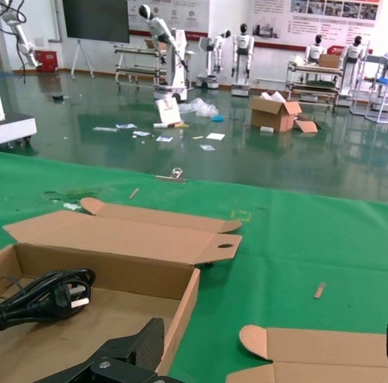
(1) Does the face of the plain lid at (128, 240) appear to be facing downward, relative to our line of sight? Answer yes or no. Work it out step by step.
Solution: Normal (right, down, forward): x=0.09, y=-0.99, z=-0.13
Result: No
